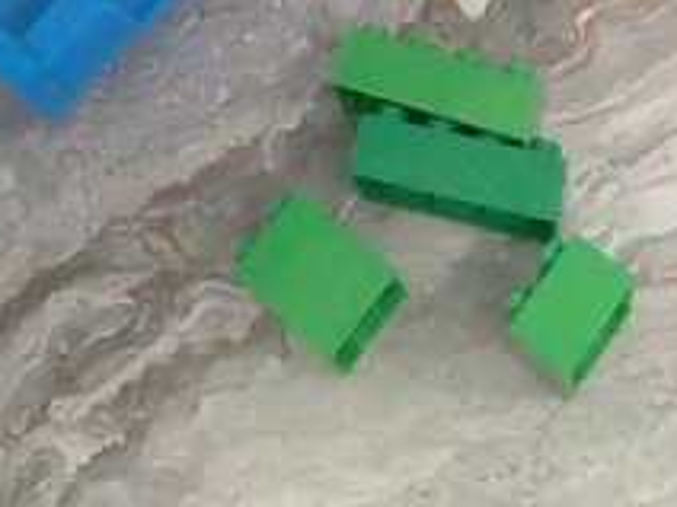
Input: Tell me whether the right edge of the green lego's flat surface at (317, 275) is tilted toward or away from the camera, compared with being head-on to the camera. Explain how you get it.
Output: Normal (right, down, forward): (-0.16, -0.20, -0.97)
Result: Toward.
